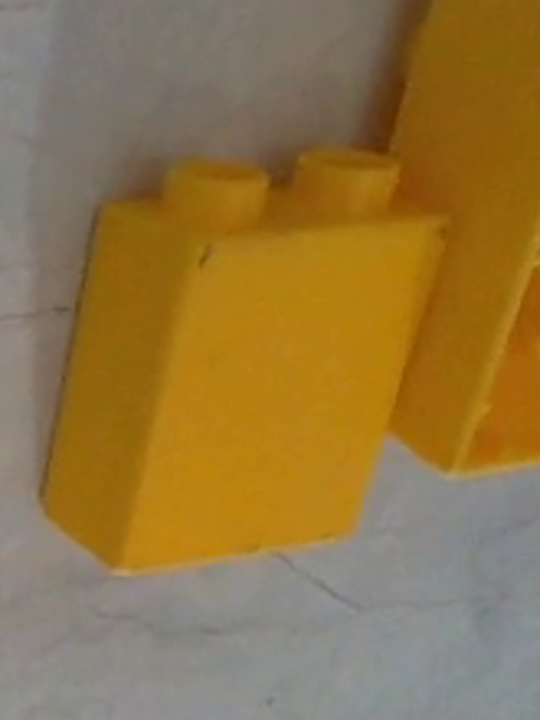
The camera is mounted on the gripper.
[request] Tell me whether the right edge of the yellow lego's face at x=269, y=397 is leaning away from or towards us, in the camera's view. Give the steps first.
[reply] Normal (right, down, forward): x=0.60, y=0.38, z=-0.71
Result: away
